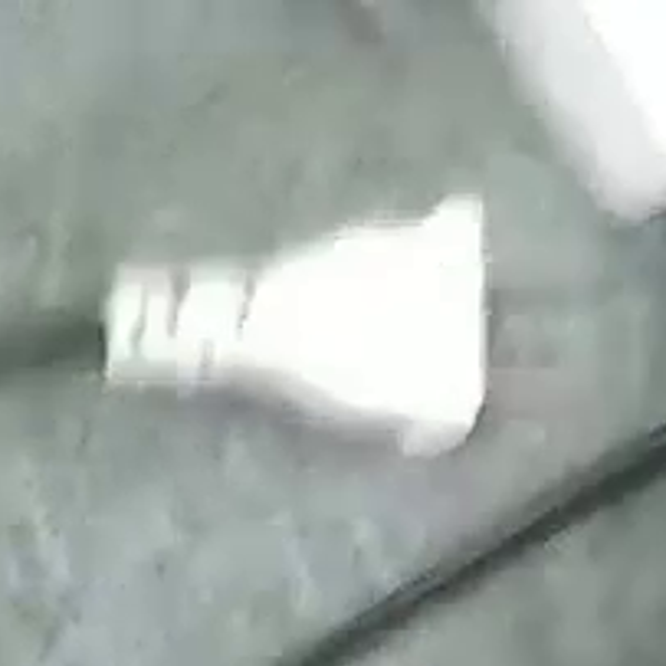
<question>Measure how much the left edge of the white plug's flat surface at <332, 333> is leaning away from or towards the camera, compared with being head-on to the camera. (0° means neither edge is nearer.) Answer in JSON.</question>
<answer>{"direction": "towards", "degrees": 16}</answer>
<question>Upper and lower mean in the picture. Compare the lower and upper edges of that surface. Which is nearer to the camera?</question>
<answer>Lower</answer>
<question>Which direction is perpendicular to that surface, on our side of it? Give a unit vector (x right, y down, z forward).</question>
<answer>x=0.27, y=-0.24, z=-0.93</answer>
